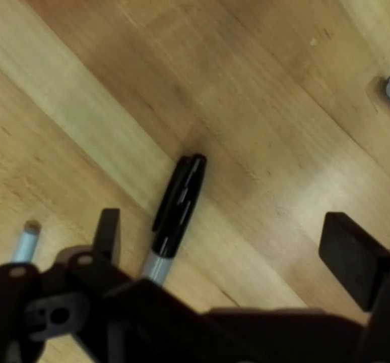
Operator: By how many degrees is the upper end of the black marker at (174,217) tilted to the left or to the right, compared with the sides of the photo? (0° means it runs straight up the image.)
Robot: Right by 18°
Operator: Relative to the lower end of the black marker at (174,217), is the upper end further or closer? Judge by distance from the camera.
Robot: Closer
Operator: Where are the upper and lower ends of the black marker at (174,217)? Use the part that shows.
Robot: (195,152) and (152,283)
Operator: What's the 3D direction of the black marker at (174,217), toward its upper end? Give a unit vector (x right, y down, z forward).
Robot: [0.31, -0.95, -0.08]
